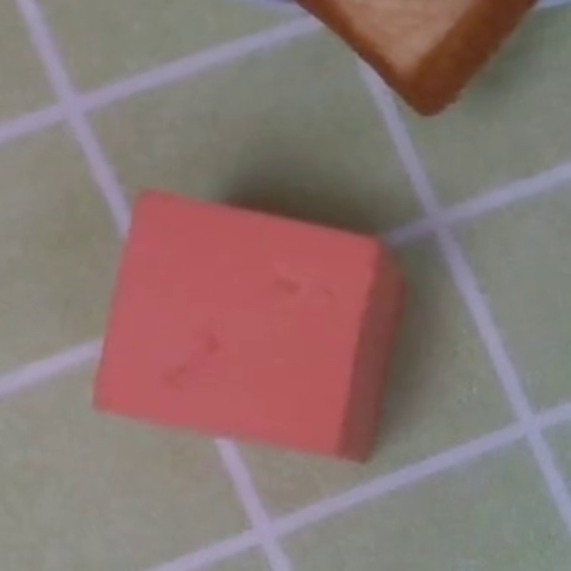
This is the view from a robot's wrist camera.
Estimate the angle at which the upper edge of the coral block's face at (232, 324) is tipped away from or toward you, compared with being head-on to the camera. away from me by 2 degrees
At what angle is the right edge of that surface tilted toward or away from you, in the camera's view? toward me by 7 degrees
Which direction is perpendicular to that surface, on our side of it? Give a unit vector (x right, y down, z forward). x=-0.09, y=-0.06, z=-0.99
